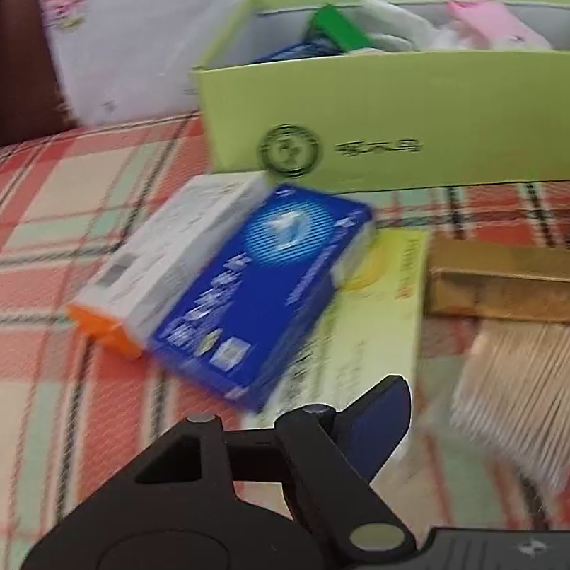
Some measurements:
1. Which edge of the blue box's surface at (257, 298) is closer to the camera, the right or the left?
right
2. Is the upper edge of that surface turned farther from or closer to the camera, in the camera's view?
farther
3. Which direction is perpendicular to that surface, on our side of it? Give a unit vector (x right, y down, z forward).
(-0.23, -0.65, -0.73)
